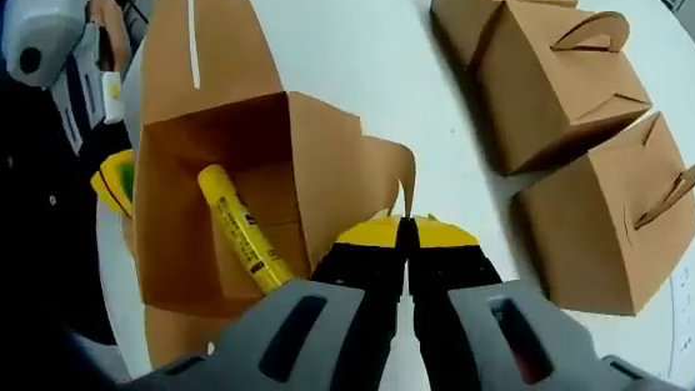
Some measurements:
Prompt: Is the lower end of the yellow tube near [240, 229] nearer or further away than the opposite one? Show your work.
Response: Ends: lower [281, 286]; upper [207, 166]
Axis, upper to lower (right, down, forward): [0.64, 0.73, -0.23]
Result: nearer

